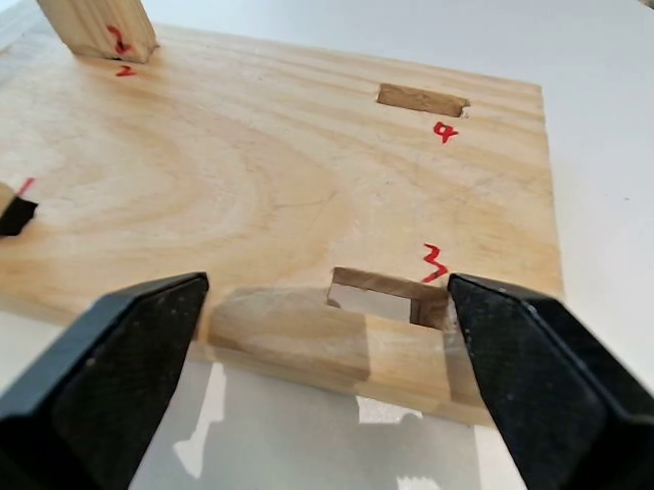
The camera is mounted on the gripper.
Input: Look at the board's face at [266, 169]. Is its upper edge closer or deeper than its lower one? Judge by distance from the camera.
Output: deeper
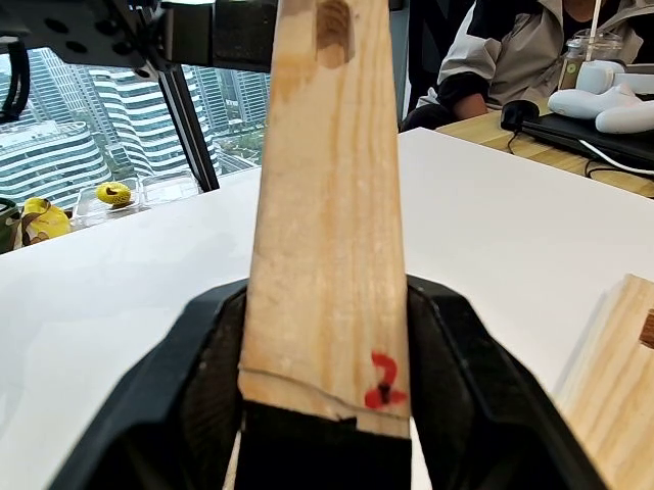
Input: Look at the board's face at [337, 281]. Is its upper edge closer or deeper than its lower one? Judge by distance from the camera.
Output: deeper
